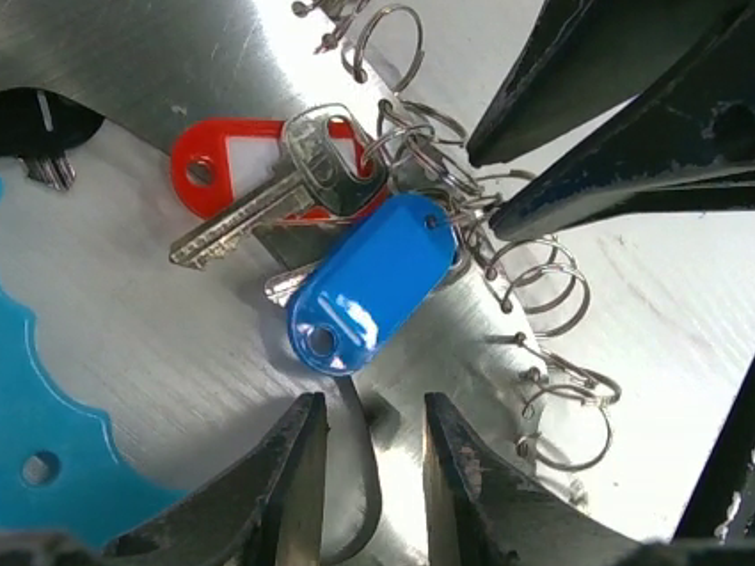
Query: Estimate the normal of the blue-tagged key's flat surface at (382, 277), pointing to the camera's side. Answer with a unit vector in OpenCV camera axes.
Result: [0.44, -0.15, -0.88]
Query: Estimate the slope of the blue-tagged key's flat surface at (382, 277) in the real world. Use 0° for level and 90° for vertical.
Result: 2°
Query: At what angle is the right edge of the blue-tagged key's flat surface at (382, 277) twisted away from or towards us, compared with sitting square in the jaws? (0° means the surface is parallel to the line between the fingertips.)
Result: 26° away
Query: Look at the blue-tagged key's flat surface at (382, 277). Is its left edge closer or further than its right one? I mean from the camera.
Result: closer
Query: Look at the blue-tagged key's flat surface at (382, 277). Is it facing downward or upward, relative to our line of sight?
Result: up
